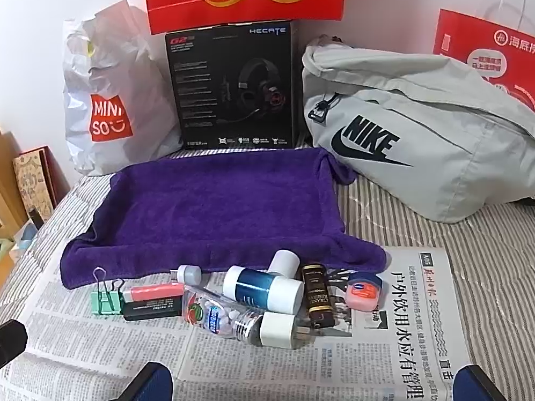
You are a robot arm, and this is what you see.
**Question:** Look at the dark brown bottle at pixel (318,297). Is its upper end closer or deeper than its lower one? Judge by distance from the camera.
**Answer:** deeper

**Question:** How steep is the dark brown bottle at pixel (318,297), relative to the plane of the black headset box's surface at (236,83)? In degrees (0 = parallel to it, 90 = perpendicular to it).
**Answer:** 79°

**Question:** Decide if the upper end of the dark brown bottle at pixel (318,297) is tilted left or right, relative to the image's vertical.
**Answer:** left

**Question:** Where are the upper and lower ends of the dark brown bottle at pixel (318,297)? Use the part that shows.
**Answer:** (312,264) and (323,330)

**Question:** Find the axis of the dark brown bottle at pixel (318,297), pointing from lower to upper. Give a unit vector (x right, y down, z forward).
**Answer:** [-0.03, -0.59, 0.80]

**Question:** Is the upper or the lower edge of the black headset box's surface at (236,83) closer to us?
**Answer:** the upper edge

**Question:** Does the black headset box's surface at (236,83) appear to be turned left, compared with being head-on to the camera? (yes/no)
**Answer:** yes

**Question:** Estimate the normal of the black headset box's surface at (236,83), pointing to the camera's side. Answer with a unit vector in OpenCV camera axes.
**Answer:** [-0.16, 0.60, -0.78]

